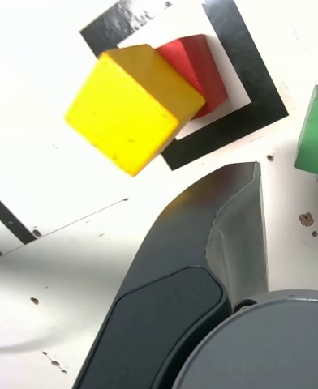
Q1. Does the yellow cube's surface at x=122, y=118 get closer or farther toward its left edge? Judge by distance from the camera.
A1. Farther

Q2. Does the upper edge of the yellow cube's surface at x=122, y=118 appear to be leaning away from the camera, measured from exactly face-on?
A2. Nope

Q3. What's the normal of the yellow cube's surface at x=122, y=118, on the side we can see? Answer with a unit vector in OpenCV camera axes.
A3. (-0.39, 0.48, -0.79)

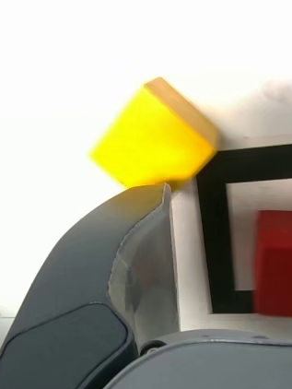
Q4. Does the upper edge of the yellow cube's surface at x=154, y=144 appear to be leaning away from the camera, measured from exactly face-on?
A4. Nope

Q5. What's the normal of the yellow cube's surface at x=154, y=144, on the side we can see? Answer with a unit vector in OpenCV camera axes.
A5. (-0.25, 0.32, -0.92)

